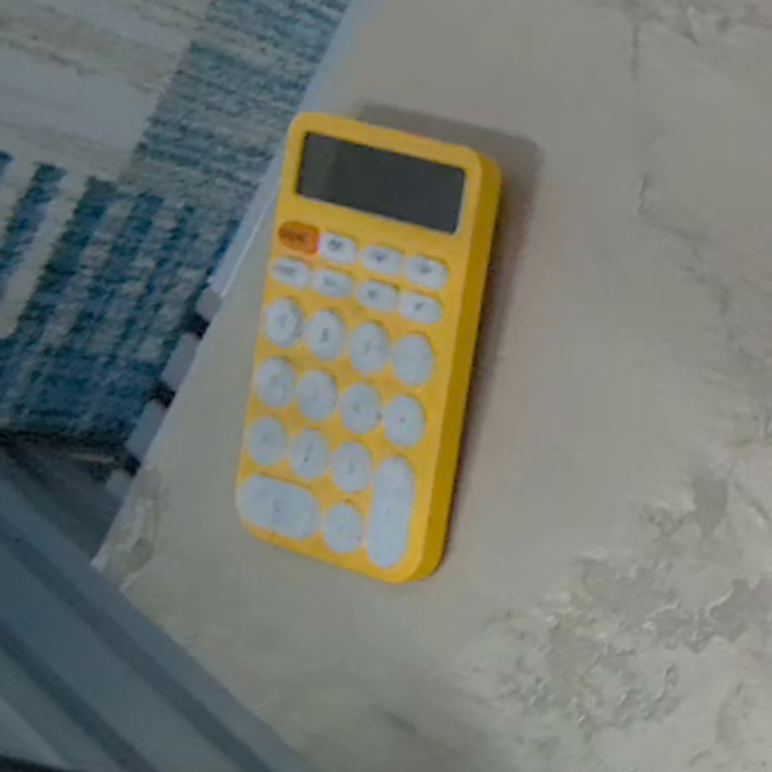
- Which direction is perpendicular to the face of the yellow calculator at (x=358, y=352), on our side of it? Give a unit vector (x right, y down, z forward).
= [-0.83, -0.08, -0.56]
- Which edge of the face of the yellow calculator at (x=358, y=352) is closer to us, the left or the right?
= Right.
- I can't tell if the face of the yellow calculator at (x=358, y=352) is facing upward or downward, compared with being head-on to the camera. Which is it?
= Up.
